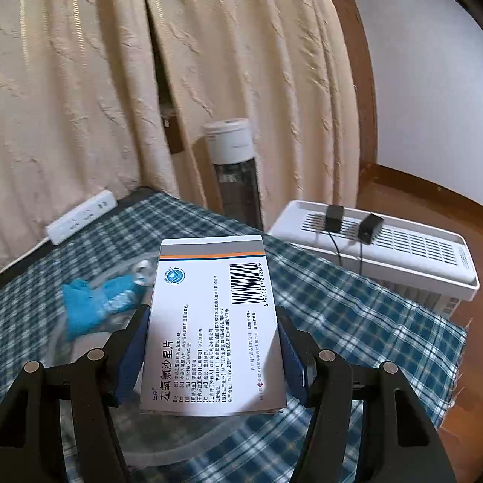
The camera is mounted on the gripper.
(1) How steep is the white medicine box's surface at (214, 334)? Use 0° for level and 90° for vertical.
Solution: 15°.
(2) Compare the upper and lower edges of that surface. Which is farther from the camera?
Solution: Upper.
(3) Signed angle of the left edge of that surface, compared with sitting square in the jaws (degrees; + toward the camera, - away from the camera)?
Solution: -4
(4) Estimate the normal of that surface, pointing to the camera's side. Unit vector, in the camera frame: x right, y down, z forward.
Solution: [0.04, -0.69, -0.73]
